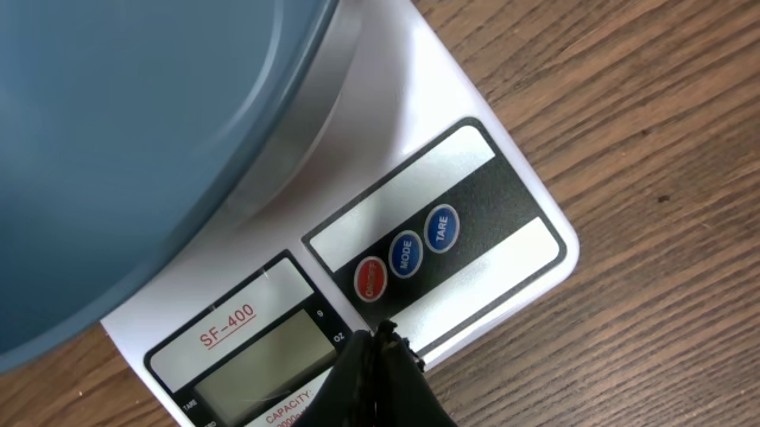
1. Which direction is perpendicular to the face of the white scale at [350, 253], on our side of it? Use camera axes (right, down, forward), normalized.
[-0.06, 0.11, -0.99]
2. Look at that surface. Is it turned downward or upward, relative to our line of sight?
downward
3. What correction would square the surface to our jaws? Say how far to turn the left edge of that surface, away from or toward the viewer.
turn it toward the viewer by 3°
